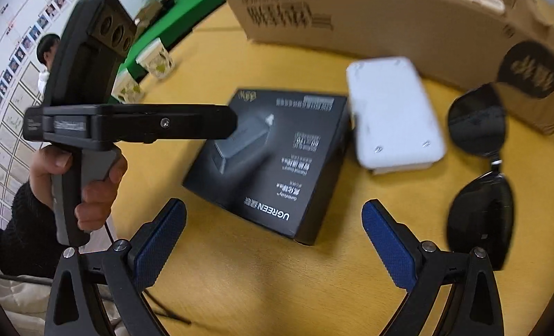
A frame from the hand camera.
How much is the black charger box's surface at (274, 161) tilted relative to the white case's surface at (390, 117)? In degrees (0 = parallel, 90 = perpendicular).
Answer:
3°
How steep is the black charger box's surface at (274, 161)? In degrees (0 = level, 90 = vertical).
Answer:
2°
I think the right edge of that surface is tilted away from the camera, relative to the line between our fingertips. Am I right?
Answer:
no
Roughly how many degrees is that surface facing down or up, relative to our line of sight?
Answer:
up by 26°
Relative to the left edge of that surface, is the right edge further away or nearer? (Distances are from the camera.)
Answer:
nearer
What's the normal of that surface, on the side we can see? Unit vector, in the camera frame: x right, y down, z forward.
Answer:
x=-0.37, y=-0.38, z=-0.85
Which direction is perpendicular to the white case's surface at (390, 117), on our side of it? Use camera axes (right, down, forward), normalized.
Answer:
x=-0.35, y=-0.42, z=-0.84
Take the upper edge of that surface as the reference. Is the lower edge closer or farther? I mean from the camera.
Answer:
closer
